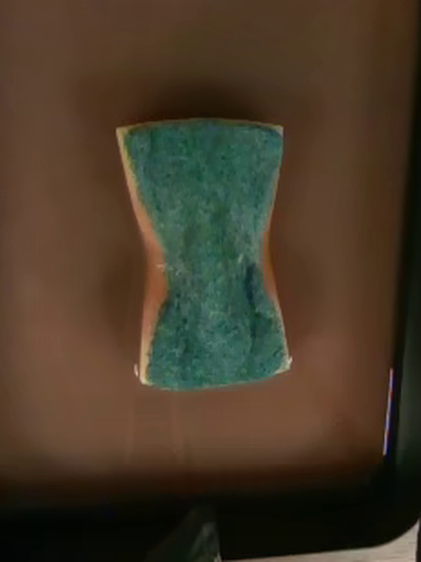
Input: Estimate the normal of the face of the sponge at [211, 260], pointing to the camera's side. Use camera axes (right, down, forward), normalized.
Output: (0.08, 0.12, -0.99)
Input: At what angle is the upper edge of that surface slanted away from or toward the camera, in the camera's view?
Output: 5 degrees toward
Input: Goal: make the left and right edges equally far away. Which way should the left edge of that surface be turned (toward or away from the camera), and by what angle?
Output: turn it 5 degrees away from the camera
